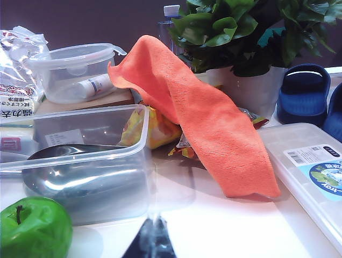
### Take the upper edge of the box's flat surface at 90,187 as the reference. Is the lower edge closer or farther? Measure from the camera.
farther

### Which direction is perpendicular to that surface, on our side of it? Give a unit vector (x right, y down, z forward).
[0.12, 0.46, -0.88]

